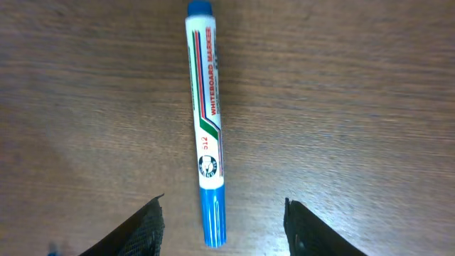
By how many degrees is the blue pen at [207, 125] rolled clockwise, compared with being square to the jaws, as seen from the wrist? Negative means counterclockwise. -4
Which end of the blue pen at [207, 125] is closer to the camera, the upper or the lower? Upper.
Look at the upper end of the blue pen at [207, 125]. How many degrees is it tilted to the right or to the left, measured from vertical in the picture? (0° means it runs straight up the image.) 4° left.
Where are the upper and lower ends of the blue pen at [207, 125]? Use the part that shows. [197, 1] and [217, 247]
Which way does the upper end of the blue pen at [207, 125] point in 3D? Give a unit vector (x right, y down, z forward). x=-0.06, y=-0.98, z=-0.19
